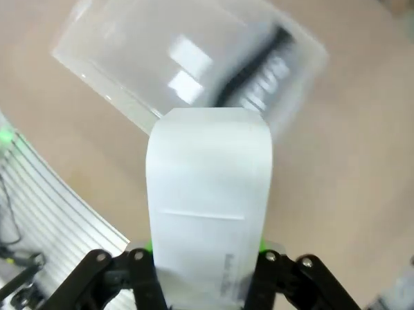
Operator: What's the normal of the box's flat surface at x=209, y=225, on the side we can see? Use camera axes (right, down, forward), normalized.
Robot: x=-0.06, y=0.28, z=-0.96
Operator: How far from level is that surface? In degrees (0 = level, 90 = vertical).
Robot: 8°
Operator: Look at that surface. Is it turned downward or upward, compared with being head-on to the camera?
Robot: downward
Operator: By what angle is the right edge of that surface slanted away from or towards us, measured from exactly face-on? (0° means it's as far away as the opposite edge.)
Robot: 4° towards us
